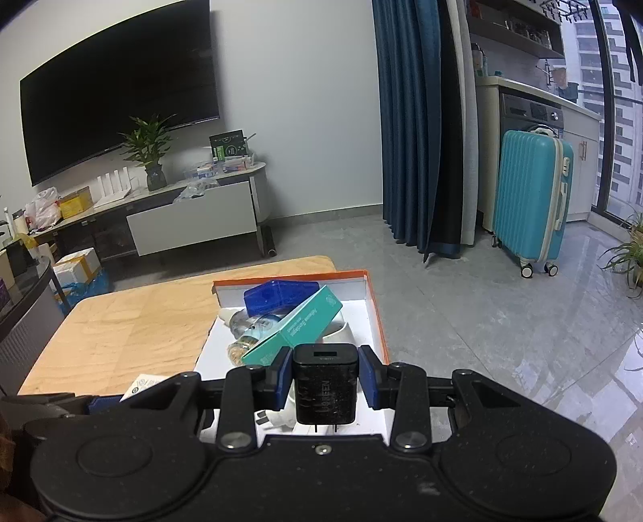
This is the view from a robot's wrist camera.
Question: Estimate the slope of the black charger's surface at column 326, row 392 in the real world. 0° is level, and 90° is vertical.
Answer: 66°

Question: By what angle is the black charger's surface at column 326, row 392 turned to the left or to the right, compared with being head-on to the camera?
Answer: 2° right

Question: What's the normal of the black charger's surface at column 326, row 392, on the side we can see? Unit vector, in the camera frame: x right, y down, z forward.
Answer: [0.01, 0.07, -1.00]

